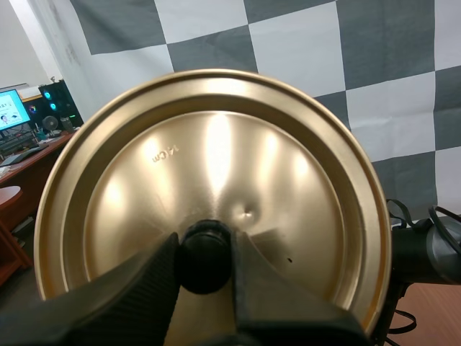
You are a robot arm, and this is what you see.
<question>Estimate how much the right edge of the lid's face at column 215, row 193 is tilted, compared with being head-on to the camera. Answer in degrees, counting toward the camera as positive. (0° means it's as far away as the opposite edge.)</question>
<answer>4</answer>
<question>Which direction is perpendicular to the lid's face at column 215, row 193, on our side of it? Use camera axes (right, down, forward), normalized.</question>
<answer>(-0.01, -0.04, -1.00)</answer>
